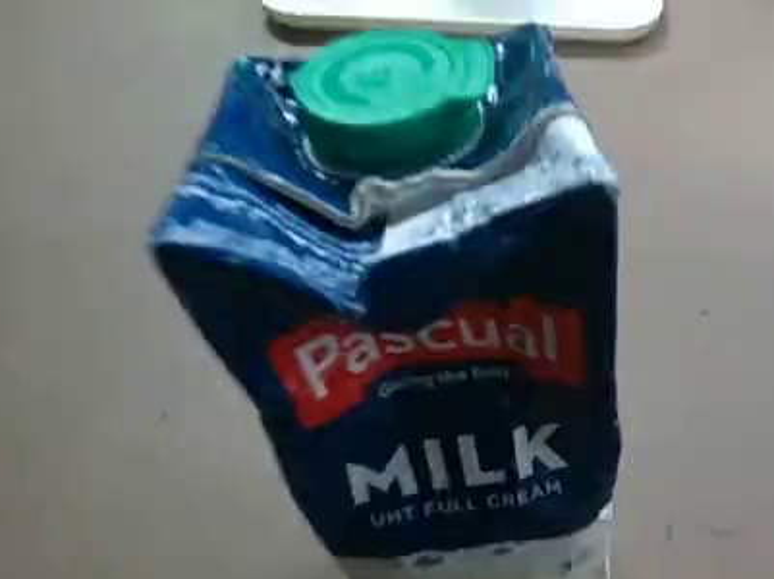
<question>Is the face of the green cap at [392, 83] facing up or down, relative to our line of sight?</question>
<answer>up</answer>
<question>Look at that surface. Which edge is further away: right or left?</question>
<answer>left</answer>
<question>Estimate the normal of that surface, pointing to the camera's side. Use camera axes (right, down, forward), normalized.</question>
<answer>[-0.24, -0.72, -0.66]</answer>
